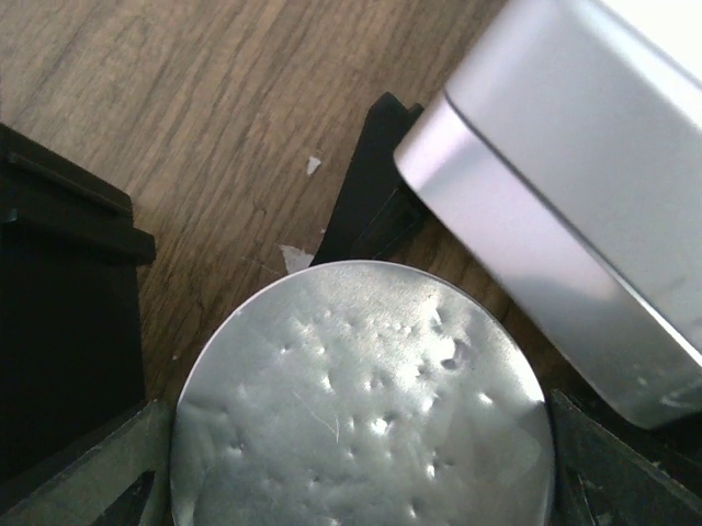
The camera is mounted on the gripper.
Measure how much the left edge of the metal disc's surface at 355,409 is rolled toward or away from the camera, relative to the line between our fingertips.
away from the camera by 3°
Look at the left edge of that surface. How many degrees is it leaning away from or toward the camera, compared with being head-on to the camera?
away from the camera by 3°
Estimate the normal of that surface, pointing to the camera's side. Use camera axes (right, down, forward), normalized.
(-0.07, -0.26, -0.96)
